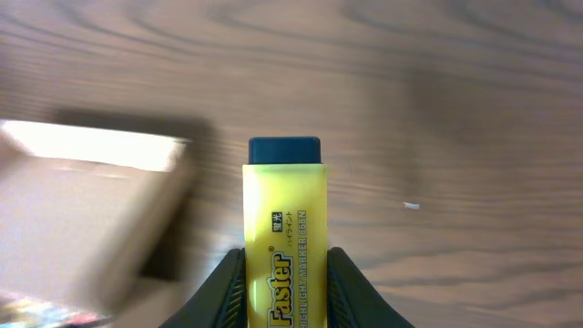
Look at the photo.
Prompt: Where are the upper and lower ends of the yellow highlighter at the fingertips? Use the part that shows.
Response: [285, 136] and [285, 327]

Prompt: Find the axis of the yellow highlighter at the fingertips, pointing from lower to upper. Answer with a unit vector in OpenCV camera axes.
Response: [0.00, -1.00, 0.03]

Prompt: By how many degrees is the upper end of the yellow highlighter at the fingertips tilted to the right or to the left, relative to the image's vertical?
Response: 0 deg

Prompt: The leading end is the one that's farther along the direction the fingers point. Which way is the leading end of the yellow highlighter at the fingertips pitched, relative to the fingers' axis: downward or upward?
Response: upward

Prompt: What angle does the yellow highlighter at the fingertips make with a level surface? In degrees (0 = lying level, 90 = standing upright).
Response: 5 deg

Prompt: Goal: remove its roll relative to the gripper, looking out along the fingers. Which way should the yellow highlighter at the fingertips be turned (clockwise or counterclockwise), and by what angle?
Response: 0 deg

